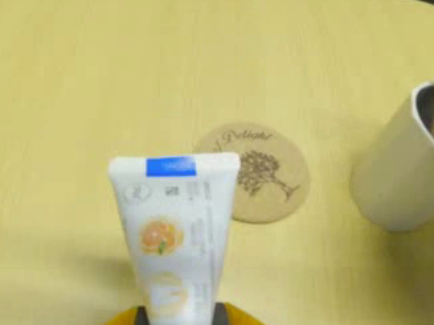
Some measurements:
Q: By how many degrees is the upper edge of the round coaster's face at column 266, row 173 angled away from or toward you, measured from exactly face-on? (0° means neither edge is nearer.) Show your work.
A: Normal (right, down, forward): [0.21, -0.54, -0.81]
Result: away from me by 33°
